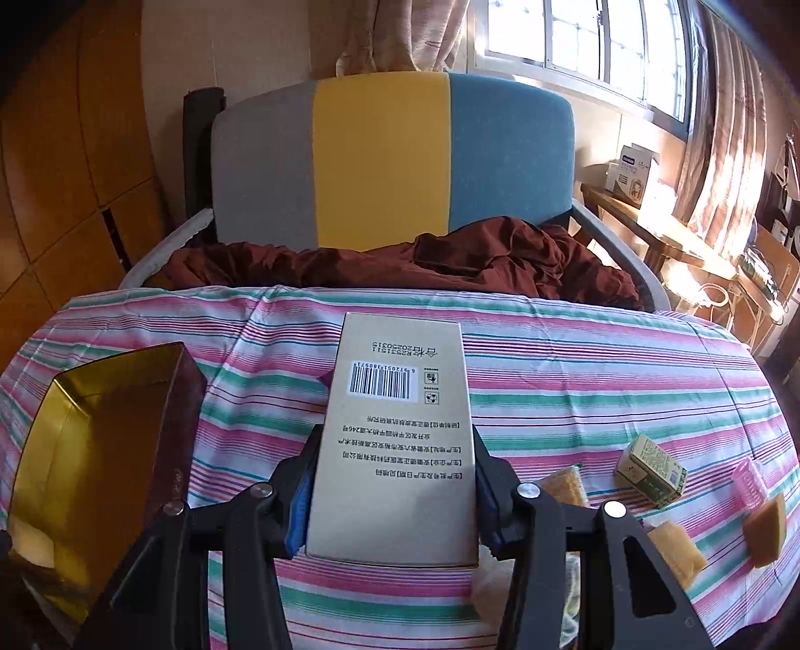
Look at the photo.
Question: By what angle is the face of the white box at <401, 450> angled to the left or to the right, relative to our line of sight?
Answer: 9° to the right

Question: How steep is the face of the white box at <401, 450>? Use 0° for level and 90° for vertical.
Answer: 9°

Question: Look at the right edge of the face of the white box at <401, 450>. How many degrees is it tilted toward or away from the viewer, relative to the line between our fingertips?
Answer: 7° away from the viewer

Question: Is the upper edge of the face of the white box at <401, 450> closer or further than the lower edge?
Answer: Further

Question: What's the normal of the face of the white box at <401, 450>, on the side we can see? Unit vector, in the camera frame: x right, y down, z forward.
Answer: [0.14, -0.70, -0.70]

